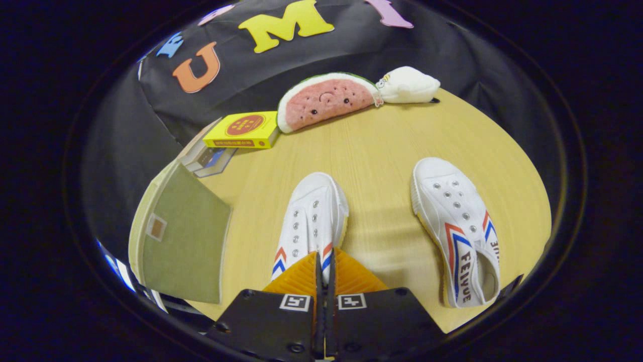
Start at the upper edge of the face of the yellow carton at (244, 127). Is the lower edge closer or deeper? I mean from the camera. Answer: Closer
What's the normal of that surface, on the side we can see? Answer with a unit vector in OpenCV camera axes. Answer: [0.02, -0.53, -0.85]
